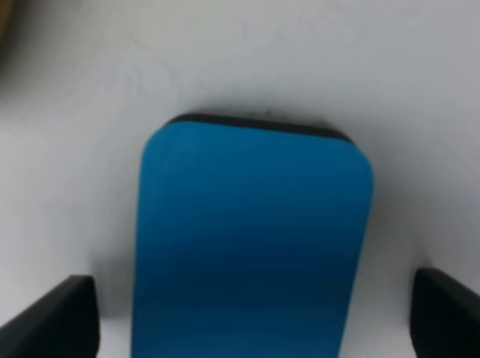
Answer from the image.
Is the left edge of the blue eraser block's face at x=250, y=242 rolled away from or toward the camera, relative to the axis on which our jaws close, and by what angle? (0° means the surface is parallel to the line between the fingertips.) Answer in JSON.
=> {"direction": "away", "degrees": 2}
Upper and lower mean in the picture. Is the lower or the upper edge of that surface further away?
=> Lower
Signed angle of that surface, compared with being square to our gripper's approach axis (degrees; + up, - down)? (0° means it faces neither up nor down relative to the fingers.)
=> 7
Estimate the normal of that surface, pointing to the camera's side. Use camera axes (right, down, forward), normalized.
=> x=-0.01, y=0.27, z=-0.96
